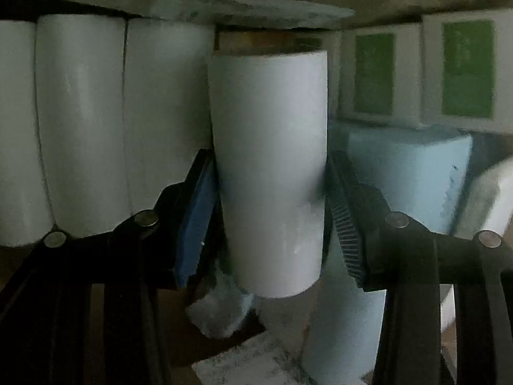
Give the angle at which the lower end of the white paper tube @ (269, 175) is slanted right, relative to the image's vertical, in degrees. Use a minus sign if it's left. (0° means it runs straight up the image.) 5
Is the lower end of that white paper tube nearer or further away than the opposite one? further away
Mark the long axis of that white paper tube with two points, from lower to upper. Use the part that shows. (279, 297) and (260, 52)
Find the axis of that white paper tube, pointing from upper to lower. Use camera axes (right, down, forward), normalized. (0.08, 0.85, 0.52)
